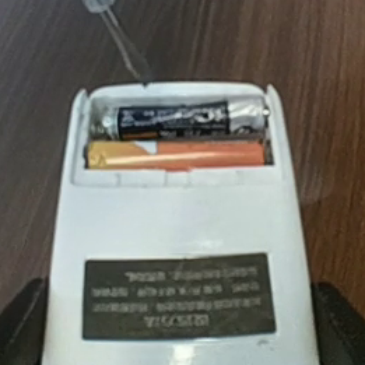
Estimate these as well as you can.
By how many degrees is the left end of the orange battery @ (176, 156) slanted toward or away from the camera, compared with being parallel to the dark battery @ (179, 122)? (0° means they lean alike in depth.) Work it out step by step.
Ends: left (87, 155); right (264, 154)
Axis, right to left (right, down, forward): [-1.00, 0.01, 0.02]
Other ends: left (91, 125); right (268, 117)
Other axis, right to left: [-1.00, 0.03, 0.08]
Result: toward by 3°
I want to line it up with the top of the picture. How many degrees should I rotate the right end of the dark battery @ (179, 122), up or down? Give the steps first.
Ends: right (268, 117); left (91, 125)
Result: turn it down by 2°
